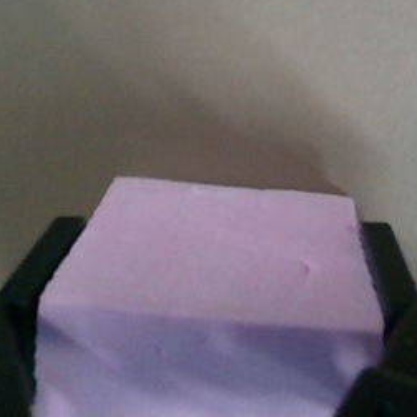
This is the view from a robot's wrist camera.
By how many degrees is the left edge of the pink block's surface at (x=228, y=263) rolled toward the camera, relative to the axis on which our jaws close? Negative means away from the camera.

5

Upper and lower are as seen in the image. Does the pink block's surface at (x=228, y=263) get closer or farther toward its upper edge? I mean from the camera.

Farther.

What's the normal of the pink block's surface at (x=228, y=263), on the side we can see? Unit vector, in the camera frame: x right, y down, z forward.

x=0.04, y=-0.90, z=-0.44

